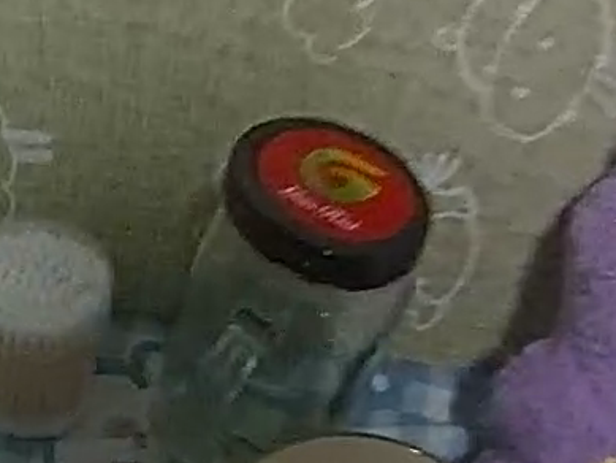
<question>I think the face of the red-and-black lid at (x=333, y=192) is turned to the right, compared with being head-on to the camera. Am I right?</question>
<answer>yes</answer>
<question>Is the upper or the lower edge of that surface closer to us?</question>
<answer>lower</answer>
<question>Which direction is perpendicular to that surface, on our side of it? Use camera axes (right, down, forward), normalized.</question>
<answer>x=0.26, y=-0.72, z=-0.65</answer>
